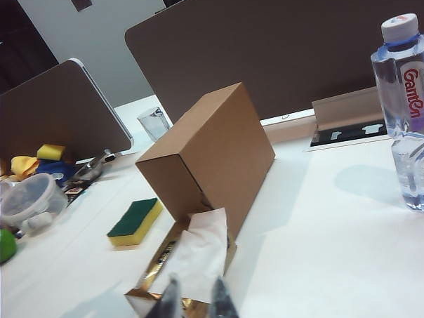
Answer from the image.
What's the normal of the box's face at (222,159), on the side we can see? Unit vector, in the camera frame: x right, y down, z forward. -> x=0.78, y=-0.13, z=-0.61
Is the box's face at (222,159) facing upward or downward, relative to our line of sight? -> up
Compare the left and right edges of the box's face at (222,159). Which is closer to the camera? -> the left edge
